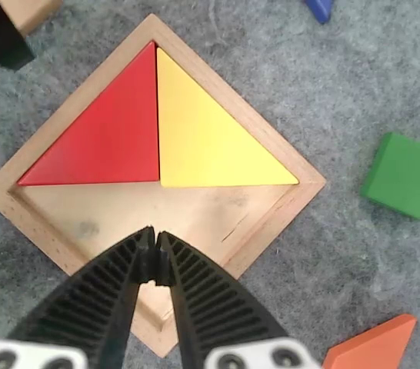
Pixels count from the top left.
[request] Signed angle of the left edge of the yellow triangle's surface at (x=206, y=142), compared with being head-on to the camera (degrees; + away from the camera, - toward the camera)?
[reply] -7
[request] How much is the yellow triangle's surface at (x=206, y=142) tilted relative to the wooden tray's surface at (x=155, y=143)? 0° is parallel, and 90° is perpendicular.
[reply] 0 deg
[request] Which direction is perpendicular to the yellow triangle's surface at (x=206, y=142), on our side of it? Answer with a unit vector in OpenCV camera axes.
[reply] x=0.13, y=0.02, z=-0.99
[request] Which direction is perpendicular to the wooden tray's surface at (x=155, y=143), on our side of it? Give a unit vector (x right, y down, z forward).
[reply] x=0.12, y=0.01, z=-0.99
